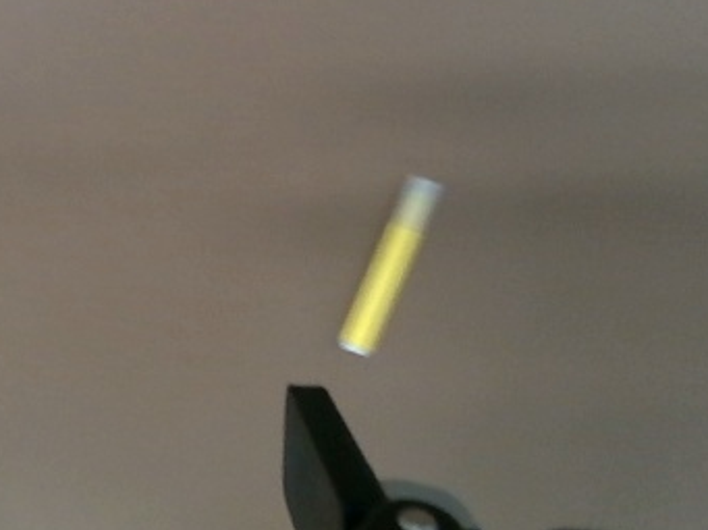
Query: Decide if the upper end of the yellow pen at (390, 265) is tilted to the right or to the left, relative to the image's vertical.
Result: to the right
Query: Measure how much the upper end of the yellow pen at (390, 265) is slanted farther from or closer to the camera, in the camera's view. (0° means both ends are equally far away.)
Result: 15 degrees closer to the camera
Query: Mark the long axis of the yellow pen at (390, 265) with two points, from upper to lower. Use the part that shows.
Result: (428, 179) and (352, 352)
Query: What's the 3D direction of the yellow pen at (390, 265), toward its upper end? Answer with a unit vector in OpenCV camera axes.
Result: x=0.39, y=-0.88, z=-0.27
